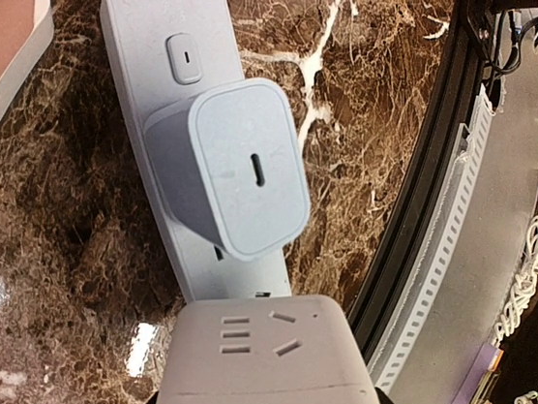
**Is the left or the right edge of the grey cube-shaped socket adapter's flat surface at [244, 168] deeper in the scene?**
The right edge.

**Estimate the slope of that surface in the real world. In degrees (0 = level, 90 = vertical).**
2°.

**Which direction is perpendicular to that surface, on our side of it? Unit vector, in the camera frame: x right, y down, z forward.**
x=0.53, y=0.13, z=-0.84

